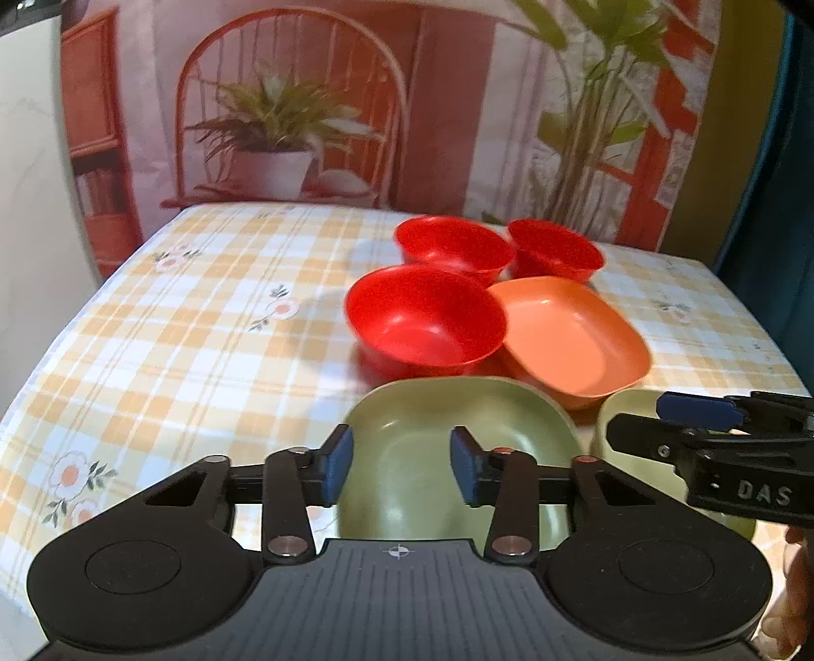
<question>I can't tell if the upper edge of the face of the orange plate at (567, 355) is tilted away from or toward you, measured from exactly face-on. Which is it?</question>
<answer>Away</answer>
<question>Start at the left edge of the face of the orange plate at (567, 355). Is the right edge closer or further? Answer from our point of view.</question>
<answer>Further</answer>
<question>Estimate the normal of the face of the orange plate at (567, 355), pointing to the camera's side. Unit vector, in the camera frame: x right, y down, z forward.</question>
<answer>x=0.12, y=-0.73, z=-0.68</answer>
